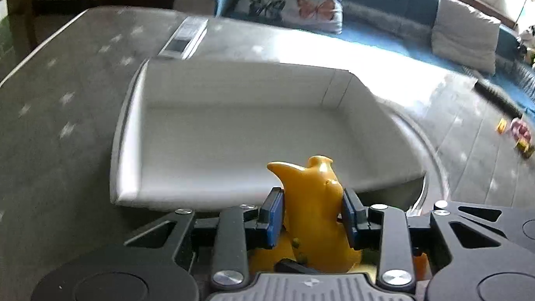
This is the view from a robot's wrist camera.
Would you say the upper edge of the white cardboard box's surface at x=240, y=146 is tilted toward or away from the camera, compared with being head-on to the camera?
away
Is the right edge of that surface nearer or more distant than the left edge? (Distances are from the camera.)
more distant
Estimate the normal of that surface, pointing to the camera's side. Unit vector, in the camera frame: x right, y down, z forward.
[0.17, -0.67, -0.72]
